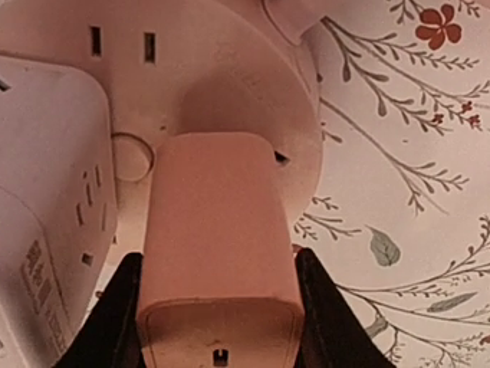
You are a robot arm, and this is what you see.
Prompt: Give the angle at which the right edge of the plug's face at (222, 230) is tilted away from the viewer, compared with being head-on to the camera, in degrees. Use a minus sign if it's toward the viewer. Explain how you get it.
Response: Normal (right, down, forward): (0.05, -0.71, -0.71)
Result: 2

